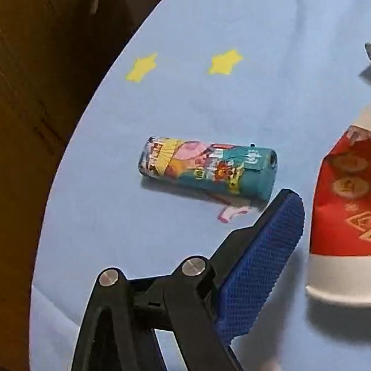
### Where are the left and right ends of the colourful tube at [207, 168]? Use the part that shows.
[139, 153] and [276, 179]

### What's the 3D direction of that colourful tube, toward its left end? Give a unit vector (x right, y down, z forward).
[-0.76, -0.14, 0.63]

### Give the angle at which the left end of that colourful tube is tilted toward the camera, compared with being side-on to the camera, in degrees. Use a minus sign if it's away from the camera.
-37

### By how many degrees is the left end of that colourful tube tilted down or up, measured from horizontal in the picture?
up by 11 deg

